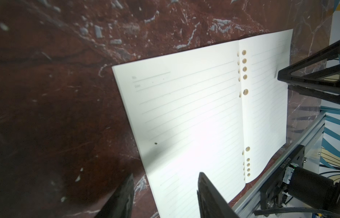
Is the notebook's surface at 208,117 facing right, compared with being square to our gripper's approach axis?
yes
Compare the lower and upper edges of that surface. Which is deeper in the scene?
lower
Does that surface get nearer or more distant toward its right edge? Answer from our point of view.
more distant
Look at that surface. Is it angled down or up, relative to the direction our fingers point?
up
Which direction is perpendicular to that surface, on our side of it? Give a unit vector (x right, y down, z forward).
x=0.50, y=0.15, z=-0.85
